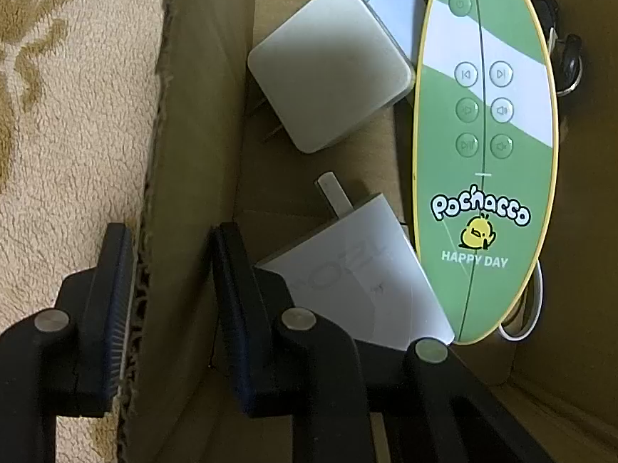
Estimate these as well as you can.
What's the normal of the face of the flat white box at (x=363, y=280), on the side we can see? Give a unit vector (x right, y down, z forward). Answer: [0.06, -0.02, -1.00]
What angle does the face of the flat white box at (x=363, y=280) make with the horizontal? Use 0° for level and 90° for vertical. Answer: 4 degrees
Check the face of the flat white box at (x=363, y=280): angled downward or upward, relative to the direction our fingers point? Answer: up
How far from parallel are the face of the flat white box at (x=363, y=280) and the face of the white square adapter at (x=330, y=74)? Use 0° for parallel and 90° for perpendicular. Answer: 30 degrees
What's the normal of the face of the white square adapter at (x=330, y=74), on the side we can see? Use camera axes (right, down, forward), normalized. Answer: [-0.34, 0.28, -0.90]
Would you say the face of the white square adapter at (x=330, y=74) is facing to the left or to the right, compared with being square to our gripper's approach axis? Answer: left
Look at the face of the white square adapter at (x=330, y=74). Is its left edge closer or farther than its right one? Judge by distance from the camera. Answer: farther
